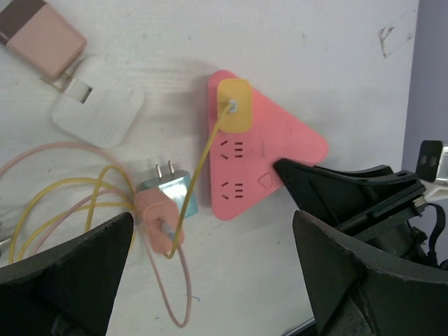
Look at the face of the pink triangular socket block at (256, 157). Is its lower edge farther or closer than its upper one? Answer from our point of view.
Farther

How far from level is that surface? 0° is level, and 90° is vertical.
36 degrees

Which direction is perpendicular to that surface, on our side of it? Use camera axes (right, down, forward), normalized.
(-0.10, 0.23, -0.97)

